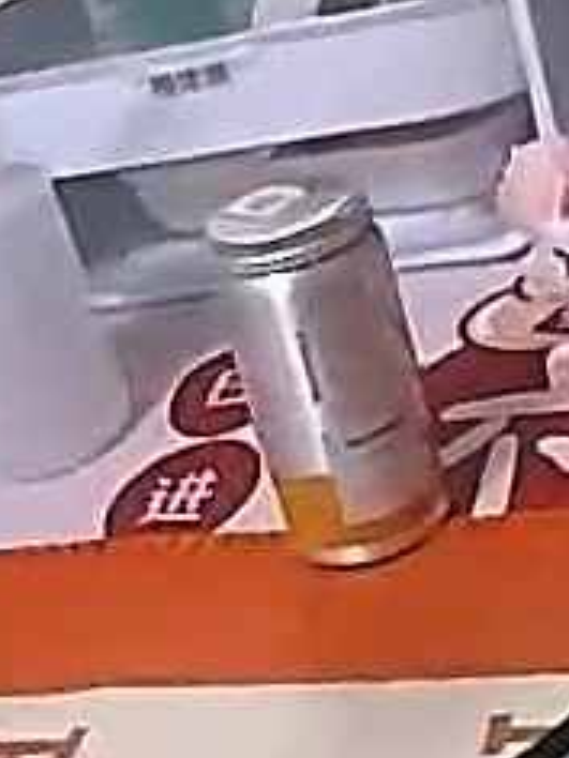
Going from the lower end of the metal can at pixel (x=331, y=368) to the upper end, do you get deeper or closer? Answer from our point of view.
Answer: Closer.
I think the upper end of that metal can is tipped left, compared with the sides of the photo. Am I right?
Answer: Yes.
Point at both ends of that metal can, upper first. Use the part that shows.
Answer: (x=280, y=179) and (x=384, y=557)
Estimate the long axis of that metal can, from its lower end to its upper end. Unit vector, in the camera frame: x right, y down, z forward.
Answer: [-0.27, -0.89, -0.36]
